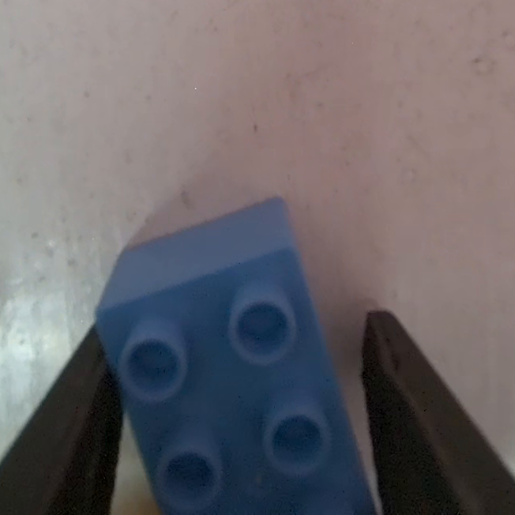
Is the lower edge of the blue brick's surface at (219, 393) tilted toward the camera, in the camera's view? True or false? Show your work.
Normal (right, down, forward): (0.02, 0.41, -0.91)
Result: false
